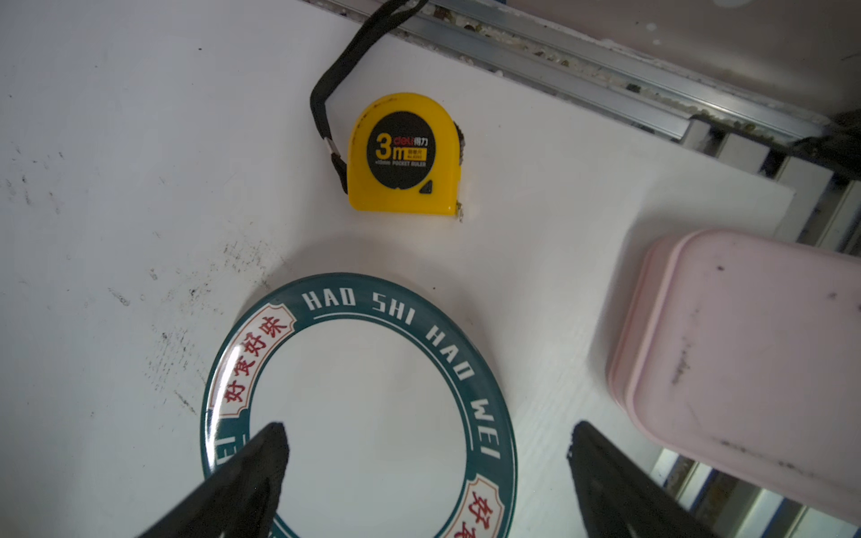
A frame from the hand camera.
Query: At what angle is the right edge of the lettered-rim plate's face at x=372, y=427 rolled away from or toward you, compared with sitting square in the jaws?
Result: Toward by 11°
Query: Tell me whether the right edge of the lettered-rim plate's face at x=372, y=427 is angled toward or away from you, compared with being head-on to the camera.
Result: Toward
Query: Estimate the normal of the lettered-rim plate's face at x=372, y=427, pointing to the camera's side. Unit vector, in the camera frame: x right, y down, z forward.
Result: (-0.18, 0.02, -0.98)
